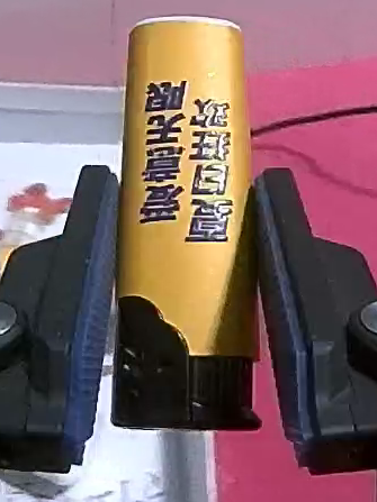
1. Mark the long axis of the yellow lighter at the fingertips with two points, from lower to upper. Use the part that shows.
(193, 430) and (178, 17)
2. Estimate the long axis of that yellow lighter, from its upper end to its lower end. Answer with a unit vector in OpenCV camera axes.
x=0.04, y=0.96, z=-0.26
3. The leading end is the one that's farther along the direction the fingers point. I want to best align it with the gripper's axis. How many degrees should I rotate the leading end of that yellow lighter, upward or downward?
Turn it down by 41 degrees.
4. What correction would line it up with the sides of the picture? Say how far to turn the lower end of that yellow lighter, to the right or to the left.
Turn it left by 2 degrees.
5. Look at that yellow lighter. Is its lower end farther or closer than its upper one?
Closer.
